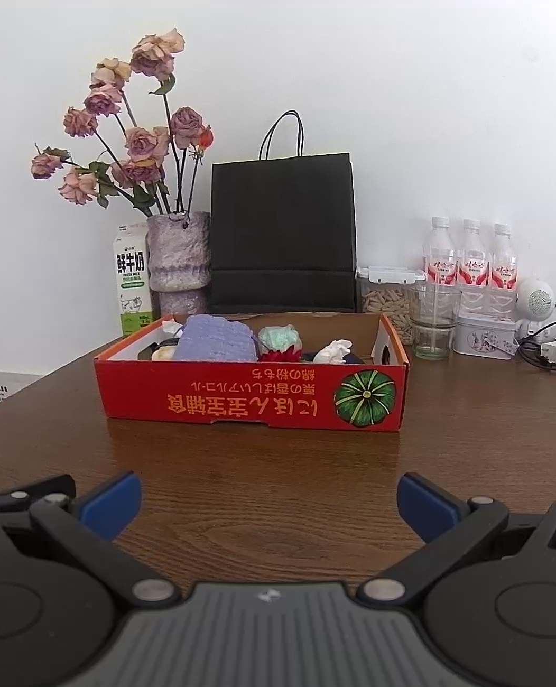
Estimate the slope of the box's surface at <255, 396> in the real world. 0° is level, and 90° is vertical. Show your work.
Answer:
Normal (right, down, forward): x=-0.14, y=0.33, z=-0.93
Up: x=-0.03, y=-0.96, z=-0.28
Result: 87°.
